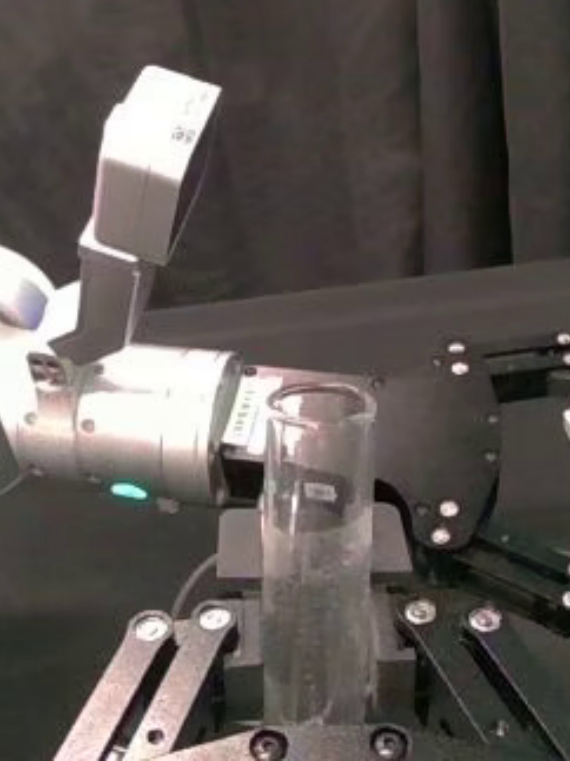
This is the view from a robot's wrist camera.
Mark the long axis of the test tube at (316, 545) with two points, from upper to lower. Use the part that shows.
(319, 382) and (312, 726)
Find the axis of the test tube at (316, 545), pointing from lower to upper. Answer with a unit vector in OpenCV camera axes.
(0.02, -0.98, -0.18)
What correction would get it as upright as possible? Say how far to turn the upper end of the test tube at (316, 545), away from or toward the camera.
turn it toward the camera by 20 degrees
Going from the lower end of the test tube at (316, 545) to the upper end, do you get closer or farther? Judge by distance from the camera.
closer
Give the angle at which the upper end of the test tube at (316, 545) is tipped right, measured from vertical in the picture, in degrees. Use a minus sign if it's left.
1
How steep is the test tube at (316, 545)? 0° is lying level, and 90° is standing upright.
68 degrees
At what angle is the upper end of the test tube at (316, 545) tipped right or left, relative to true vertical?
right by 9 degrees
